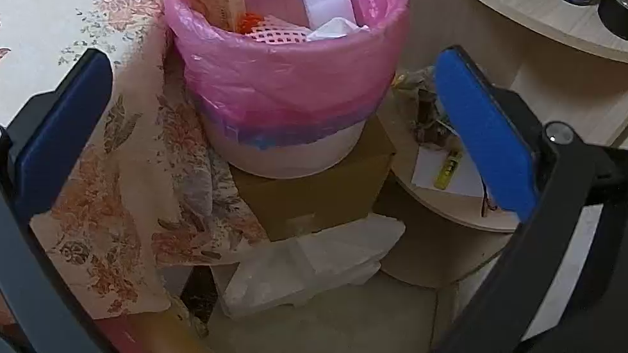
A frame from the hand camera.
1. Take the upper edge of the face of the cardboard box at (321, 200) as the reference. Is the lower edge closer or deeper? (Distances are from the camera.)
Deeper.
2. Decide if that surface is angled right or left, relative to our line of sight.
Right.
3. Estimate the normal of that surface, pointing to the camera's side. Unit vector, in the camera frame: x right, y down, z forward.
x=0.32, y=0.83, z=-0.45
